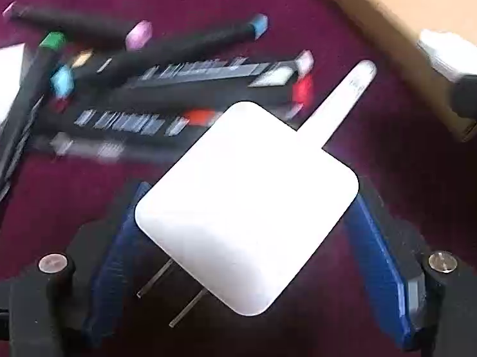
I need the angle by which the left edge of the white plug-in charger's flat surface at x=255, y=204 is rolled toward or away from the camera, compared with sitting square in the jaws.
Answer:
0 deg
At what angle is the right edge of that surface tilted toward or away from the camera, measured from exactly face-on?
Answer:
away from the camera by 2 deg
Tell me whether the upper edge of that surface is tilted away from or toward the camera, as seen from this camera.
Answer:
away from the camera
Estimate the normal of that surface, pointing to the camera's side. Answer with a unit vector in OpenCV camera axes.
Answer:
[0.00, -0.34, -0.94]
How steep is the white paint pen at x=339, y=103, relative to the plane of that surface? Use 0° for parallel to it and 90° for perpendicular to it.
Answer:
21 deg
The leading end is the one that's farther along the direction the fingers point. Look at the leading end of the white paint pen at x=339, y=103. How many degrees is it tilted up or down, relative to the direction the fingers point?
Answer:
up by 15 deg
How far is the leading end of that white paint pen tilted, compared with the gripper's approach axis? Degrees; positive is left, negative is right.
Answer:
-35
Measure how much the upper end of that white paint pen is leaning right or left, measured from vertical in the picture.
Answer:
right by 38 deg
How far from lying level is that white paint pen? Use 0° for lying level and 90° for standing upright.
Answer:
13 deg
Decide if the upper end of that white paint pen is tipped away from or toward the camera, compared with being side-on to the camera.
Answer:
away from the camera
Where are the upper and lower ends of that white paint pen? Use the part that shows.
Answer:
x=371, y=62 and x=306, y=145
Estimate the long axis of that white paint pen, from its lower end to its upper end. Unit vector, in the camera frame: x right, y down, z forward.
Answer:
[0.56, -0.58, 0.59]
